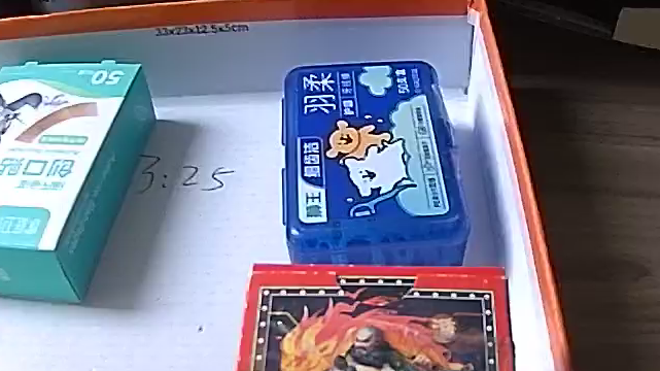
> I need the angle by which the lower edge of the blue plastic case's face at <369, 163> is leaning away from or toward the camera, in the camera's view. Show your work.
Normal (right, down, forward): [-0.04, -0.68, -0.73]
Result: Toward by 45°
